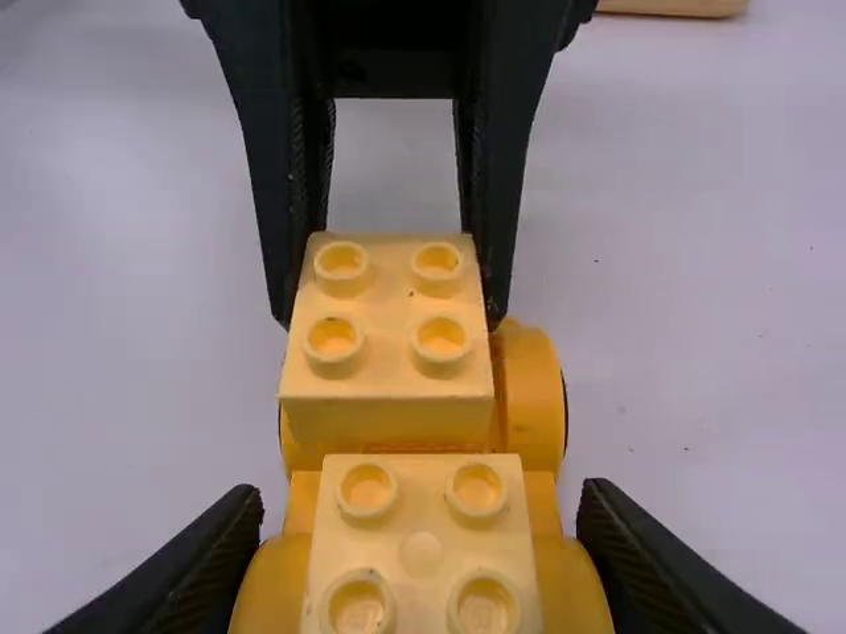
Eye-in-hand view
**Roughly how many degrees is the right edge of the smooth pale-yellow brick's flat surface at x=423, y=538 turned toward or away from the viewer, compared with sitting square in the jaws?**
Away from the viewer by 3°.

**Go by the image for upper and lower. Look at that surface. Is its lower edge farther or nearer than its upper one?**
Nearer.

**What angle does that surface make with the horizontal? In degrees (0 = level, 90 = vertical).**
1°.

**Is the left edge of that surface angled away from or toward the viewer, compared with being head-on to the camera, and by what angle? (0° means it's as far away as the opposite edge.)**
Toward the viewer by 2°.

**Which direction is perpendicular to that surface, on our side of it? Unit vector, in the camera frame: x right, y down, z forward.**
(0.03, -0.67, -0.74)

